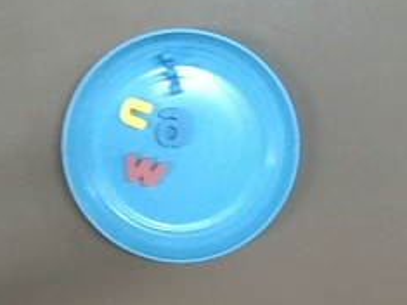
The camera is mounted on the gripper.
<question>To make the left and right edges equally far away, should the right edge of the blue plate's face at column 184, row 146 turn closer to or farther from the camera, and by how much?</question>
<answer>Turn it 2 deg closer to the camera.</answer>
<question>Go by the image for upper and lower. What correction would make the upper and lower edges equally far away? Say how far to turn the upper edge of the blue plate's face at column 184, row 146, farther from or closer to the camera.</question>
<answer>Turn it 7 deg farther from the camera.</answer>
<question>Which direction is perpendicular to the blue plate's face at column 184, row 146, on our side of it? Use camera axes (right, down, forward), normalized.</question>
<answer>(0.06, 0.13, -0.99)</answer>
